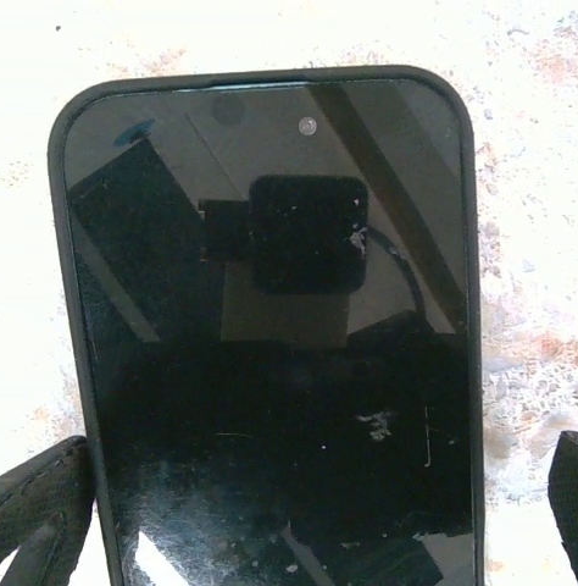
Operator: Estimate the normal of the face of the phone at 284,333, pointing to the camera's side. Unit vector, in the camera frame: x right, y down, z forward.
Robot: x=0.00, y=0.13, z=-0.99
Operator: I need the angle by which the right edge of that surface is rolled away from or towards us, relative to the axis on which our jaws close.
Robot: away by 4 degrees
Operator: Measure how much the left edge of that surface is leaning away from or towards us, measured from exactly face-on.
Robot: away by 1 degree
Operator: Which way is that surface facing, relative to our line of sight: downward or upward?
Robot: down
